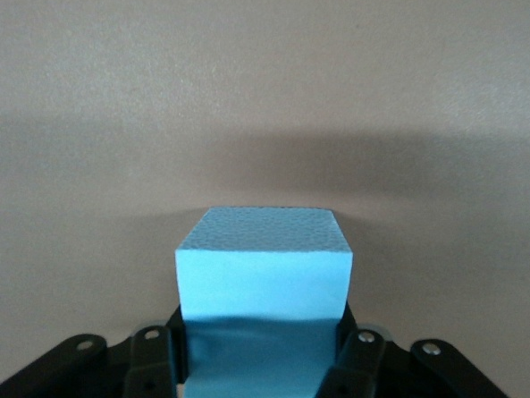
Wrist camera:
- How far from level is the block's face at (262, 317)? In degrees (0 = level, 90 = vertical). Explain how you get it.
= Normal (right, down, forward): (-0.02, 0.31, -0.95)
Up: (-0.03, 0.22, -0.98)
Result: 6 degrees
